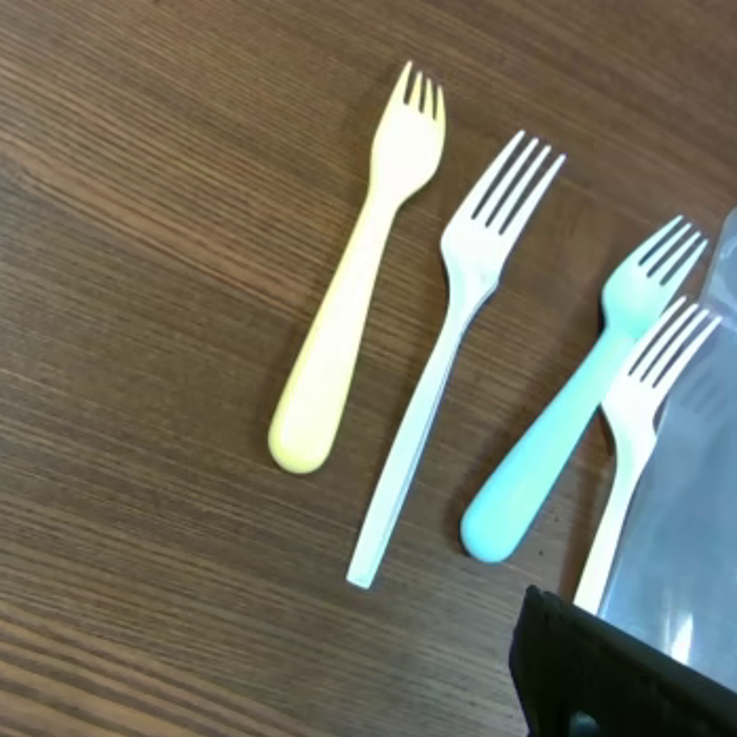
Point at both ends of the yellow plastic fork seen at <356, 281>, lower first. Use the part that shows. <285, 469> and <434, 70>
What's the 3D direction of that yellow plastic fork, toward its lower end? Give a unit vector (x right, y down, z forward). [-0.31, 0.90, -0.32]
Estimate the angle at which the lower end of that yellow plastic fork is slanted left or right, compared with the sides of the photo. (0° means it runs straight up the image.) 21 deg left
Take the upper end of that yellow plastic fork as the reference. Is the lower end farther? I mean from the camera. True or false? false
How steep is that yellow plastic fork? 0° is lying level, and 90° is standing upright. 1 deg
